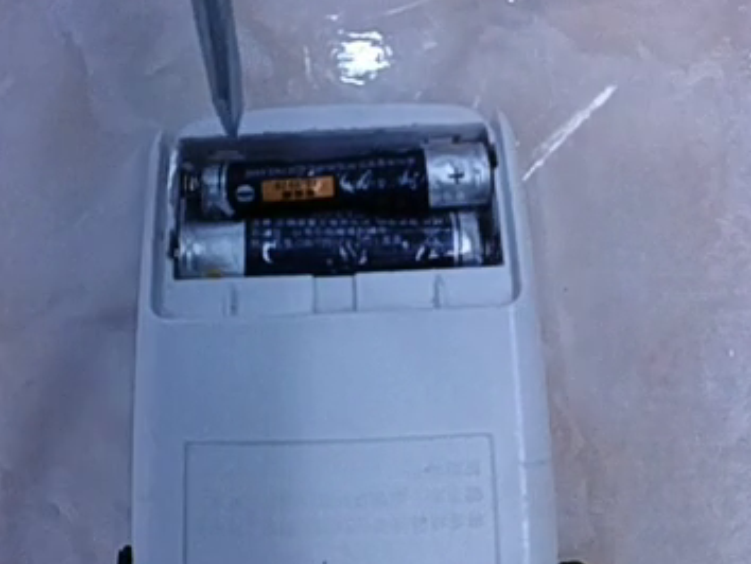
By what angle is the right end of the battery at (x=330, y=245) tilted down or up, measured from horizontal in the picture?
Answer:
Up by 2 degrees.
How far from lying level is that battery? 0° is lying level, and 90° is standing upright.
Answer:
12 degrees.
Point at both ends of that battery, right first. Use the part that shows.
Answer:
(x=484, y=239) and (x=176, y=252)
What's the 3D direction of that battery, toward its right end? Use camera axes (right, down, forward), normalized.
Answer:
[1.00, -0.04, 0.03]
